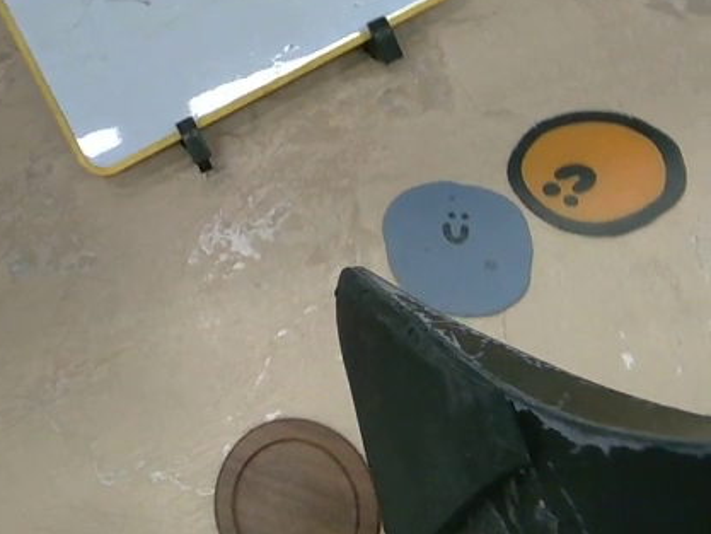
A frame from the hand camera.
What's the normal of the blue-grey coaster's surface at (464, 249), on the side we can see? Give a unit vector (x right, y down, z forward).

[-0.07, -0.33, -0.94]

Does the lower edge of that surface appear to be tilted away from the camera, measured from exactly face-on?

No.

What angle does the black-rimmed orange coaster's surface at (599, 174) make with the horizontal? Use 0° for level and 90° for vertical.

0°.

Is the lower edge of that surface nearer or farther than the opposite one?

Nearer.

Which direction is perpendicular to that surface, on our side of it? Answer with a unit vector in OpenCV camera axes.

[-0.08, -0.33, -0.94]

